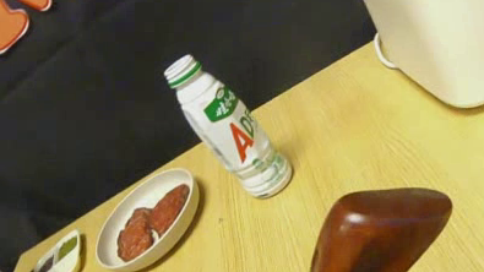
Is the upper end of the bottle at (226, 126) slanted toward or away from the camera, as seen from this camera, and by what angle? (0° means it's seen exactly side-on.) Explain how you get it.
Ends: upper (175, 61); lower (279, 190)
Axis, lower to upper (right, down, forward): x=-0.55, y=-0.78, z=-0.29
Result: toward by 15 degrees
